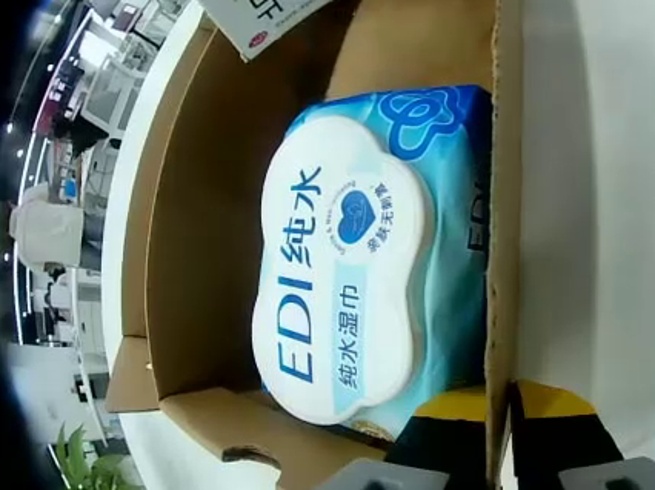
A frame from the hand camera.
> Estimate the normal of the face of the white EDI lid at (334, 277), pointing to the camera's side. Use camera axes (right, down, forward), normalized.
(-0.62, -0.08, -0.78)
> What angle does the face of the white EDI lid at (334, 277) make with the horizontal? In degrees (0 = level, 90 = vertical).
2°
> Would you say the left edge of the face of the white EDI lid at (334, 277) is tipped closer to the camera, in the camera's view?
No
